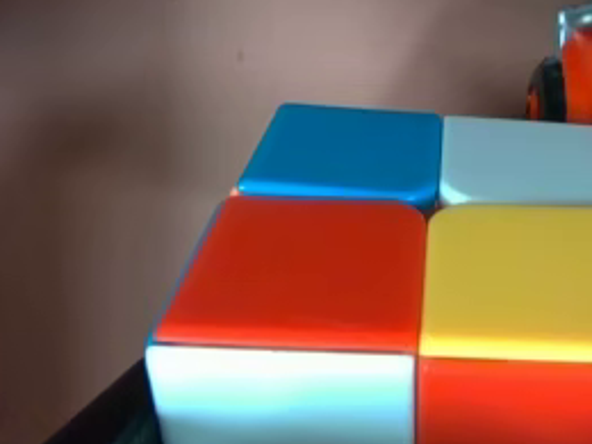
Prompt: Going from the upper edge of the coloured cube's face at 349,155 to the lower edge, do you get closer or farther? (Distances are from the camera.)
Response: closer

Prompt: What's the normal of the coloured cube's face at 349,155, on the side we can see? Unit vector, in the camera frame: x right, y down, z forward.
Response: (-0.04, -0.78, -0.62)

